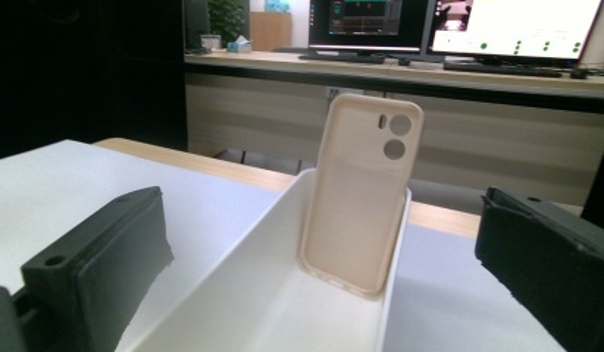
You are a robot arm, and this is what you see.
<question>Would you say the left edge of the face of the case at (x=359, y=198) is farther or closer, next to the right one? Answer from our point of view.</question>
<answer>farther</answer>
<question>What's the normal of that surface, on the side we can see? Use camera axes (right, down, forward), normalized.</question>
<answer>(-0.42, 0.05, -0.90)</answer>
